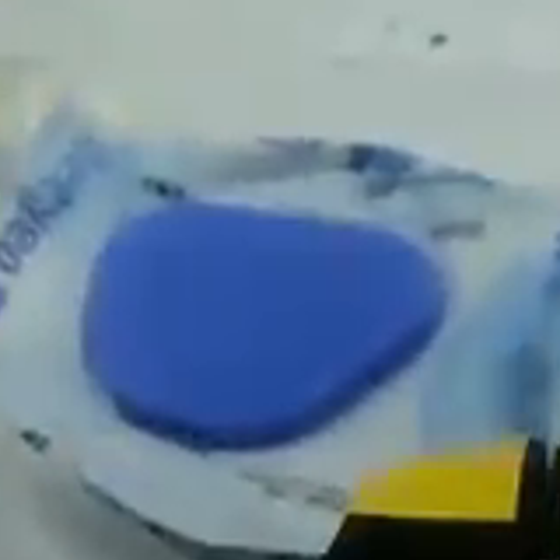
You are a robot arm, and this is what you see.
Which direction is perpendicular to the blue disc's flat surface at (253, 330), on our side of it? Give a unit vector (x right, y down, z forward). [-0.43, -0.59, -0.69]
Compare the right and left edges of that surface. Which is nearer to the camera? Right.
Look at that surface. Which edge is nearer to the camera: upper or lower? Lower.
